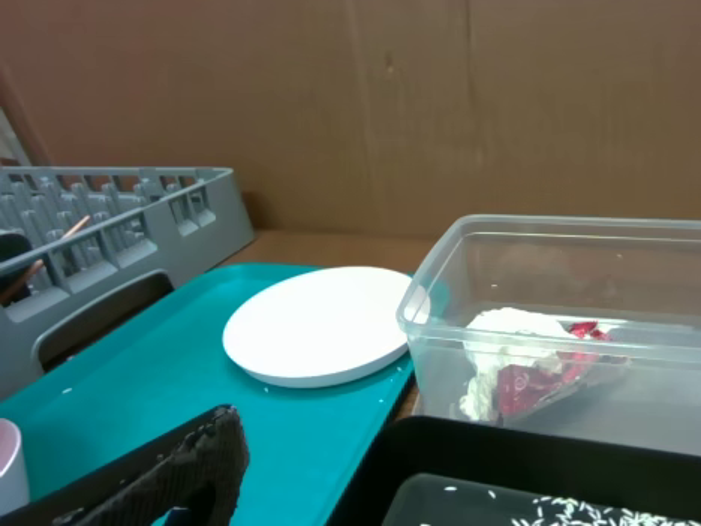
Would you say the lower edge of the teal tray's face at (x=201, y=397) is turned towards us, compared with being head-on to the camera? Yep
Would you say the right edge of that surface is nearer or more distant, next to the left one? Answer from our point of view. Nearer
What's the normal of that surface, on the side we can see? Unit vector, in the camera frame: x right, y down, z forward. [-0.16, -0.89, -0.42]
